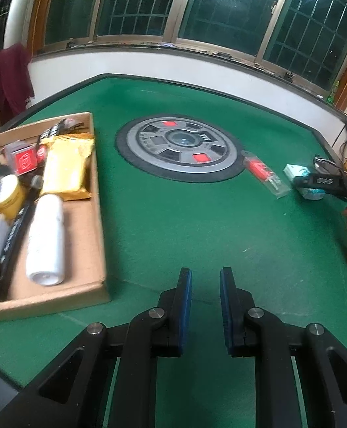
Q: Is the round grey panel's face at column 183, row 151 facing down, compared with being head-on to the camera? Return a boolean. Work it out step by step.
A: Normal (right, down, forward): (0.13, -0.64, -0.75)
Result: False
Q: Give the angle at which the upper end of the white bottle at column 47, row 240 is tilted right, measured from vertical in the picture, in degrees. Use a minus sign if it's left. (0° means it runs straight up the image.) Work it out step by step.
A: Ends: upper column 51, row 194; lower column 47, row 286
Result: 3
